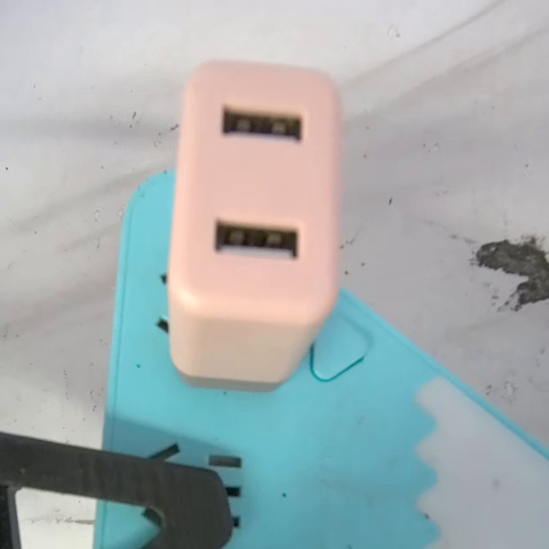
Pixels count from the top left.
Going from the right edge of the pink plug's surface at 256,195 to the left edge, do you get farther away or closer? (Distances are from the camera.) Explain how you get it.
Normal (right, down, forward): (0.17, -0.39, -0.91)
Result: closer

